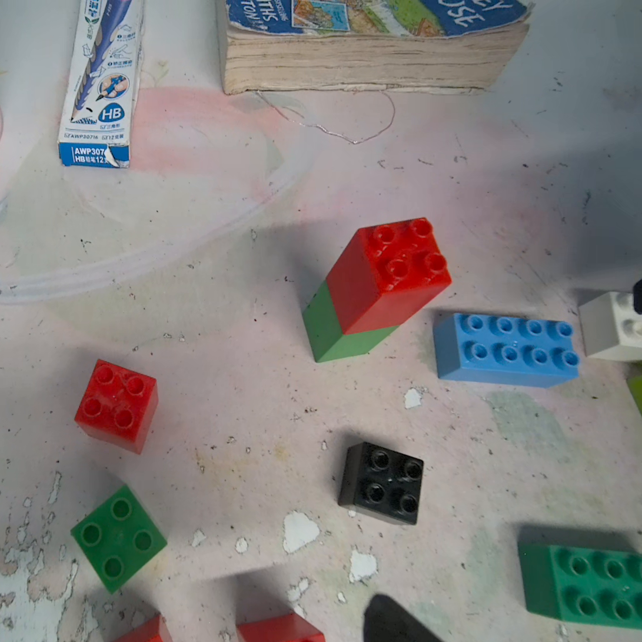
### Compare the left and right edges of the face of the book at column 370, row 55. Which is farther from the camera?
The right edge

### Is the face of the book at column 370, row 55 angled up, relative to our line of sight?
No

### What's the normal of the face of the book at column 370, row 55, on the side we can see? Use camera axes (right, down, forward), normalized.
[0.15, 0.89, -0.44]

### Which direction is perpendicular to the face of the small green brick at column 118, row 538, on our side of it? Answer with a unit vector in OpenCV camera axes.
[0.30, -0.40, -0.86]

